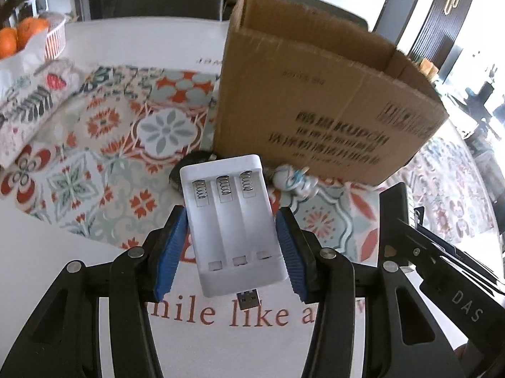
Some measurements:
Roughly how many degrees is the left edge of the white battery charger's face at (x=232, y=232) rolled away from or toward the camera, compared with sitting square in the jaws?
Toward the camera by 3 degrees

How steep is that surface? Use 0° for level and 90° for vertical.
16 degrees

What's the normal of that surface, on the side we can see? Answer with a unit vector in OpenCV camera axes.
x=0.15, y=-0.22, z=-0.96

